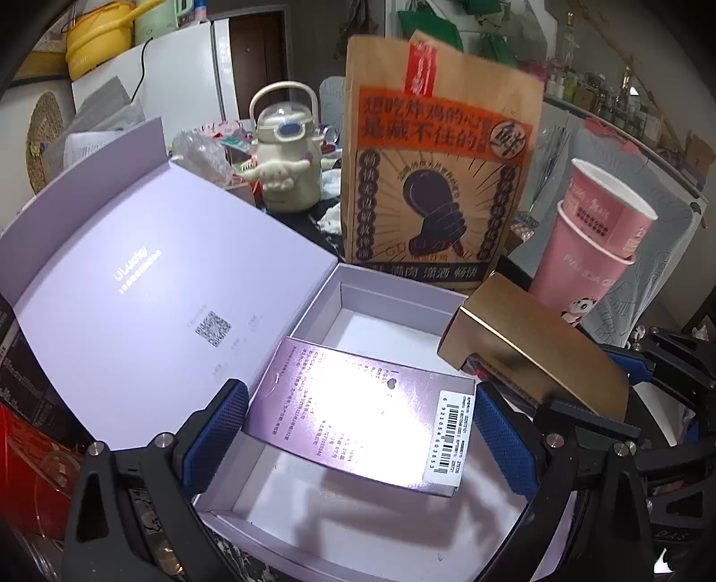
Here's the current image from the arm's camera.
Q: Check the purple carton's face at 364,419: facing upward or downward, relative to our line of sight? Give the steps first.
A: Normal (right, down, forward): [-0.09, -0.65, -0.75]
Result: up
